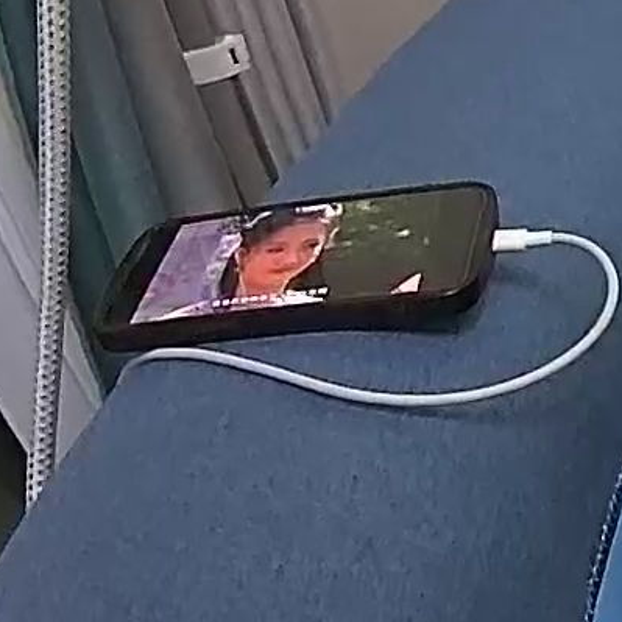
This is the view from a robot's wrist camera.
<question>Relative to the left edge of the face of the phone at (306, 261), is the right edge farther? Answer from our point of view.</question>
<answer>Nope</answer>
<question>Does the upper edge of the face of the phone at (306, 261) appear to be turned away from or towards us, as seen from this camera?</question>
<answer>Away from us</answer>
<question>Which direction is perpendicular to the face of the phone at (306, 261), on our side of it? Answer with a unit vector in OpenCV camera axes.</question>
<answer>x=-0.28, y=-0.78, z=-0.57</answer>
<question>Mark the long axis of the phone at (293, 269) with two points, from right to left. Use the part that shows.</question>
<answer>(501, 246) and (89, 298)</answer>
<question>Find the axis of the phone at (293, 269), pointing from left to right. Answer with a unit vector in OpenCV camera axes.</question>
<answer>x=0.94, y=-0.09, z=-0.33</answer>
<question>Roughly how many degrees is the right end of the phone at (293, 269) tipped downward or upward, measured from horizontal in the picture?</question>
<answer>7° upward</answer>
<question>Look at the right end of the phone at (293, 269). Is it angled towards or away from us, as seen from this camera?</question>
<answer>Towards us</answer>
